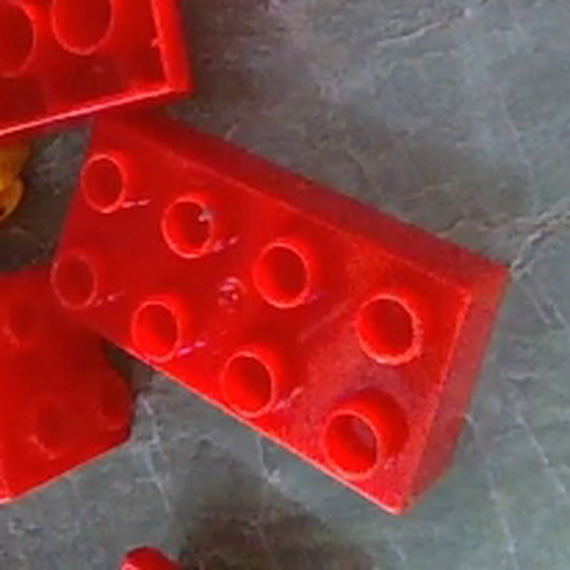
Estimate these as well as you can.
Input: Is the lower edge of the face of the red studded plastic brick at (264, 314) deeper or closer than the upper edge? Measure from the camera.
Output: deeper
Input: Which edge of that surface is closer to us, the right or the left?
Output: right
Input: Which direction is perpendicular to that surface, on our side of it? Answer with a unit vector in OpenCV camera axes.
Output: [-0.42, 0.16, -0.90]
